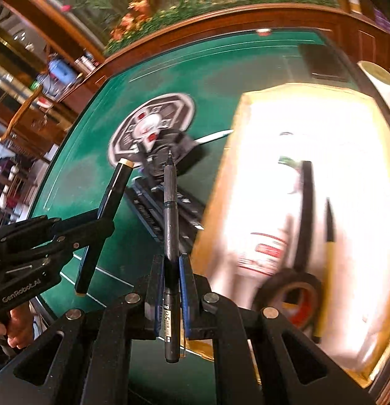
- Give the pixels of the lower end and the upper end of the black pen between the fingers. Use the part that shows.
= (172, 362) and (170, 151)
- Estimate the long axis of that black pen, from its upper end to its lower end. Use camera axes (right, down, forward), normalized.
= (0.05, 0.96, -0.29)
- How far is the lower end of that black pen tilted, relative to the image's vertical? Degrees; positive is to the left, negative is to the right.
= -1
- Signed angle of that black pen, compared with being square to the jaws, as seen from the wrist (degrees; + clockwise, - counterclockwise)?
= -1
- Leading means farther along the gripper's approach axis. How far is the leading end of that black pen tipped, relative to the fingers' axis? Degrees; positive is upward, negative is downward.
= 60
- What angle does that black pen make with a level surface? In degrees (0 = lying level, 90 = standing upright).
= 9 deg.
